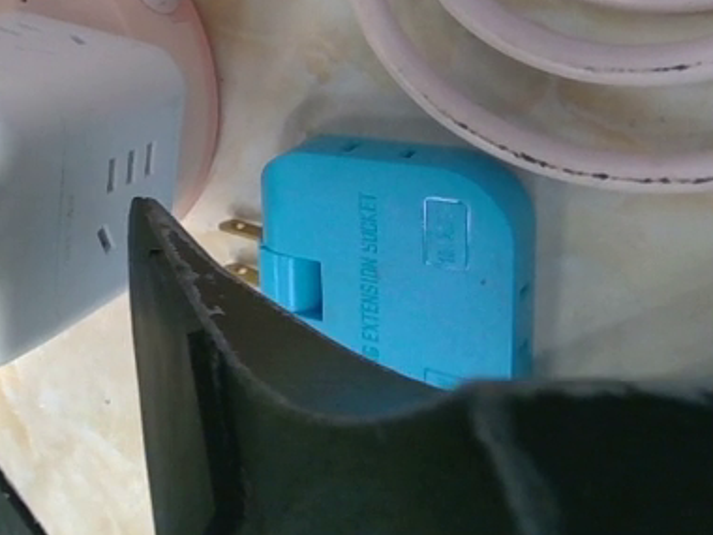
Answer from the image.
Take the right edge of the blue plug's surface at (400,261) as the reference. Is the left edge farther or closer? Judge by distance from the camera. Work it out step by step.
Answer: Normal (right, down, forward): x=-0.41, y=0.35, z=-0.85
Result: farther
